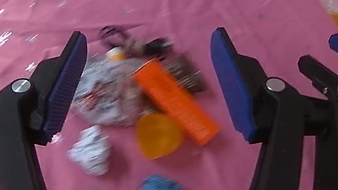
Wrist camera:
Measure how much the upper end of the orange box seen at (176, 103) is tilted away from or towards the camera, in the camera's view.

3° towards the camera.

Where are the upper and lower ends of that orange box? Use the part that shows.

(141, 66) and (212, 138)

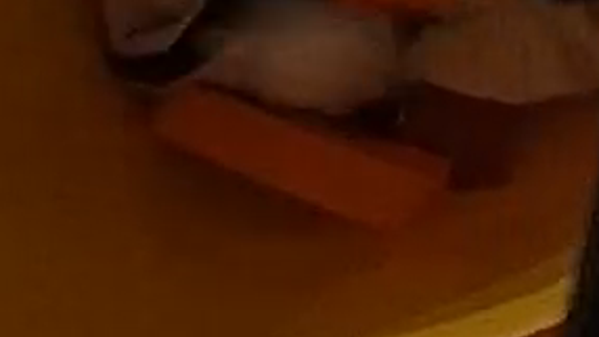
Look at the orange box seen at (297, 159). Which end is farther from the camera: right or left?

The left end.

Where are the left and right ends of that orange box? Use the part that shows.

(157, 106) and (440, 204)

